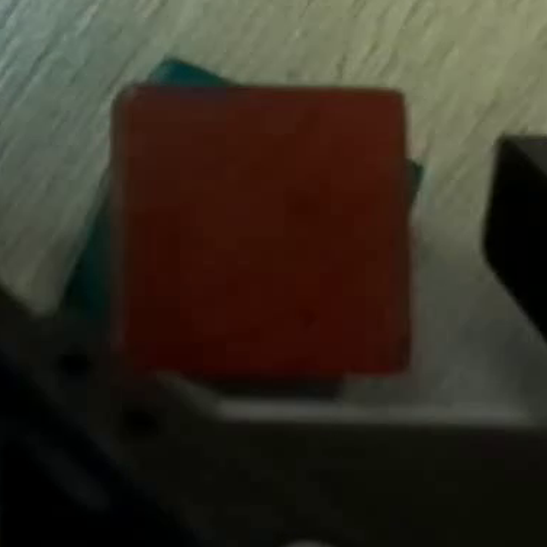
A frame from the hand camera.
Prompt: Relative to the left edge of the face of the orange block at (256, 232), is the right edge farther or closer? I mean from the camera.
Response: Farther

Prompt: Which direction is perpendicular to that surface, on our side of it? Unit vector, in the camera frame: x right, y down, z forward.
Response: (0.19, 0.02, -0.98)

